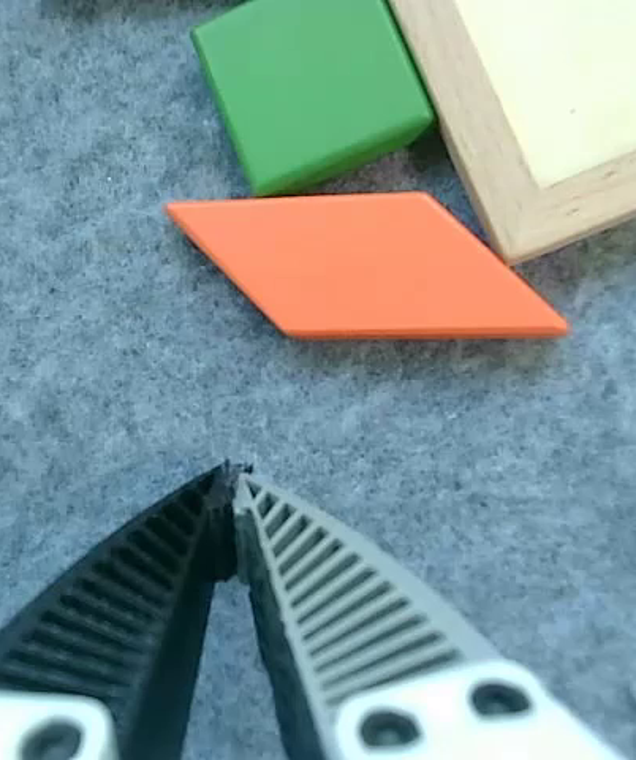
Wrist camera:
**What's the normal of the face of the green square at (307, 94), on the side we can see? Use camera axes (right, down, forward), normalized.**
[-0.17, -0.01, -0.99]

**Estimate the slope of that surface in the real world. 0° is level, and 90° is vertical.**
4 degrees

